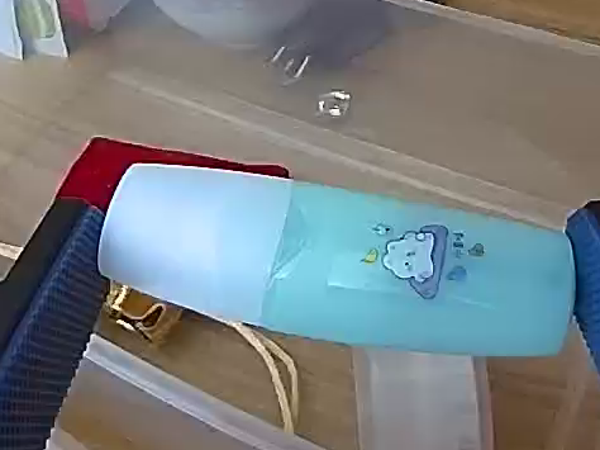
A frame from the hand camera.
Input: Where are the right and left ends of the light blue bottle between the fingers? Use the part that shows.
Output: (577, 302) and (104, 215)
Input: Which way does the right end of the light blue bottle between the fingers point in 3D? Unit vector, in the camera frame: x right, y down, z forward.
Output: (0.98, 0.19, -0.08)
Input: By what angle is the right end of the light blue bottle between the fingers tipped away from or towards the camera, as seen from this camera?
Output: 1 deg towards the camera
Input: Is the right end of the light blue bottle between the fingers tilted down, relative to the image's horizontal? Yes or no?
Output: Yes
